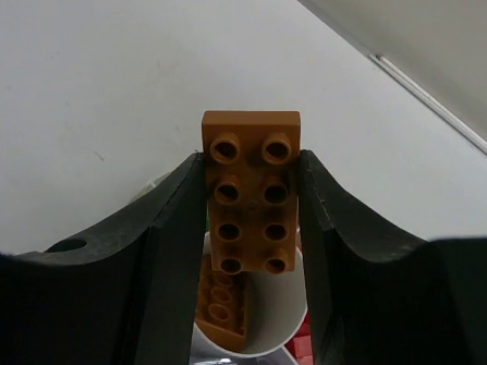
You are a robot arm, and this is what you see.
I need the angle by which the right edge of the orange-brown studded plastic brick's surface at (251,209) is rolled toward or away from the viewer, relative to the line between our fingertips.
1 deg toward.
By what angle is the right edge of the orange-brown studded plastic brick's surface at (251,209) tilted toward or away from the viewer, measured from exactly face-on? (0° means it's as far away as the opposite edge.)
4 deg toward.
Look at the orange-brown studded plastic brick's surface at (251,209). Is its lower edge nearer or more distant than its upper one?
More distant.
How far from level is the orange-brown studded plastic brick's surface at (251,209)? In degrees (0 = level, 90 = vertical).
55 deg.
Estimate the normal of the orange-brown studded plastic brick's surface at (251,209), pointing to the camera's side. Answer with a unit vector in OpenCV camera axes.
x=-0.07, y=0.52, z=-0.85
